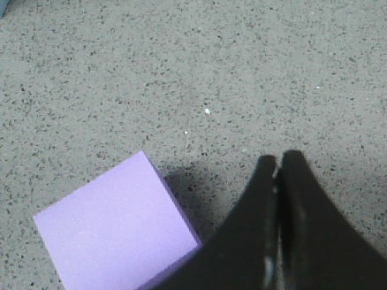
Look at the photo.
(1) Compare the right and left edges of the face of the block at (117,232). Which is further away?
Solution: the left edge
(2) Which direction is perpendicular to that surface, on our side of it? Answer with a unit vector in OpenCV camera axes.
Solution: (-0.13, -0.29, -0.95)
